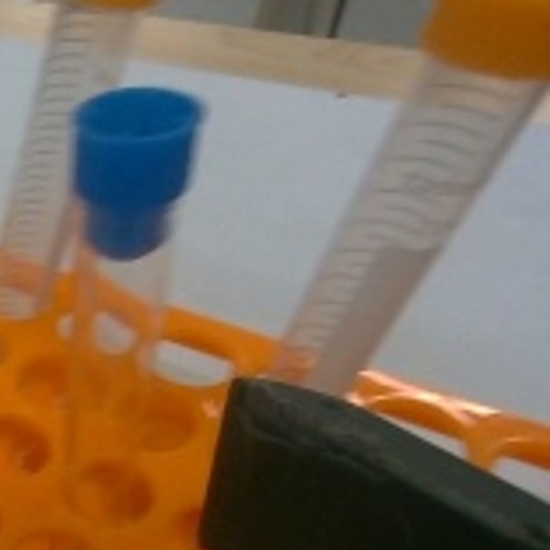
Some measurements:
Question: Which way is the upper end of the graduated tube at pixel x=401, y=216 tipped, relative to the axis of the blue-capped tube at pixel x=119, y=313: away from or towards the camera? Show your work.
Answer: Ends: upper x=531, y=0; lower x=304, y=387
Axis, lower to upper (right, down, forward): [0.29, -0.78, -0.55]
Other ends: upper x=137, y=88; lower x=101, y=522
Other axis, lower to upper: [0.15, -0.71, -0.69]
Result: away

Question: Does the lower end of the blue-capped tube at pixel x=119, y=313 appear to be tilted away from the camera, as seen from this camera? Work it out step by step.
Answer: Ends: lower x=101, y=522; upper x=137, y=88
Axis, upper to lower (right, down, forward): [-0.15, 0.71, 0.69]
Result: yep

